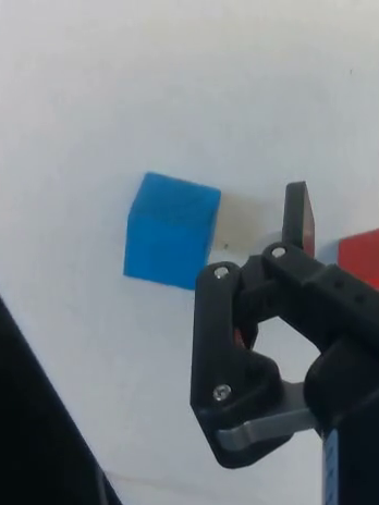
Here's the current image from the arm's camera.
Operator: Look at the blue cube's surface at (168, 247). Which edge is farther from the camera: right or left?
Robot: left
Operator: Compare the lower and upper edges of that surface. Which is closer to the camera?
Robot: upper
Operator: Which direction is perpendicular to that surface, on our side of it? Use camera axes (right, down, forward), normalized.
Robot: (-0.21, 0.59, -0.78)
